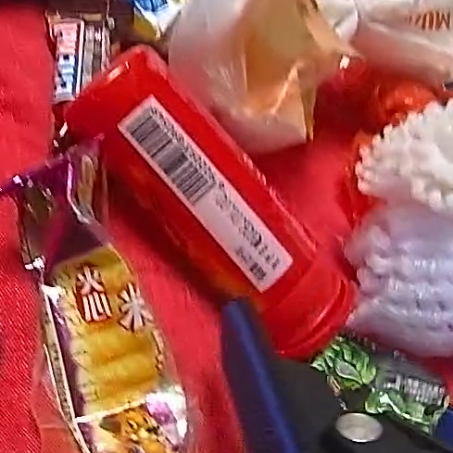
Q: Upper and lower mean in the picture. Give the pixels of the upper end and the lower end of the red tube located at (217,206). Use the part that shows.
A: (95,77) and (334,336)
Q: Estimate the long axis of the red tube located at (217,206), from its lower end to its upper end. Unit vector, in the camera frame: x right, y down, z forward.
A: [-0.67, -0.72, -0.21]
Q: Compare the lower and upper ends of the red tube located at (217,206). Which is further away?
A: Lower.
